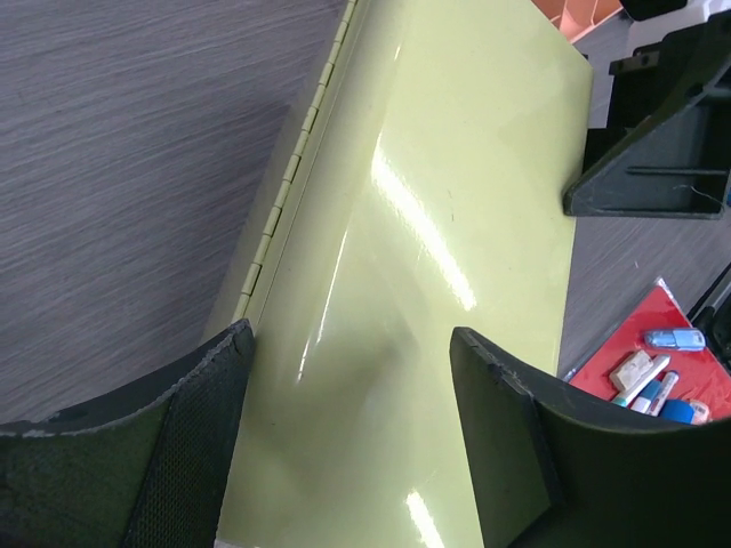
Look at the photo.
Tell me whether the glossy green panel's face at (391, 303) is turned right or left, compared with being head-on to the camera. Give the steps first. Normal (right, down, forward): x=0.53, y=-0.09, z=-0.84
Result: right
